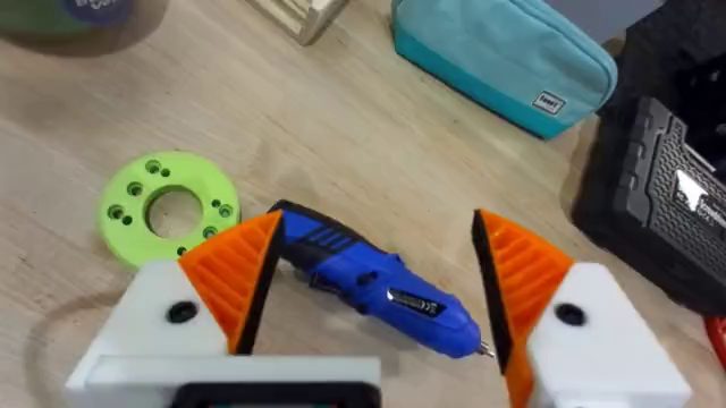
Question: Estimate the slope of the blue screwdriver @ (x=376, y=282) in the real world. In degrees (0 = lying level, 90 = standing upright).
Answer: 7°

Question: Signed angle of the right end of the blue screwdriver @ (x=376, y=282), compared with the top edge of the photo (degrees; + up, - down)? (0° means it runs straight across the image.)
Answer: -33

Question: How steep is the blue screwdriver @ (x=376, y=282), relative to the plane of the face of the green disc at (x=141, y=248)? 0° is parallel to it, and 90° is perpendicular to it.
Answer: 7°

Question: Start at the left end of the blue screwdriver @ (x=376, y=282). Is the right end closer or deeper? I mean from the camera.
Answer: Deeper

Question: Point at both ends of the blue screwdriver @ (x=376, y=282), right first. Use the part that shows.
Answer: (x=493, y=357) and (x=267, y=213)

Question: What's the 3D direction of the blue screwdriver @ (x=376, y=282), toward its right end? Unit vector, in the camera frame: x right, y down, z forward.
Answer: x=0.83, y=0.55, z=0.10

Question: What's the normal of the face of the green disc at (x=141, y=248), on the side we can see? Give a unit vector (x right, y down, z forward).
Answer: x=0.36, y=-0.18, z=-0.91

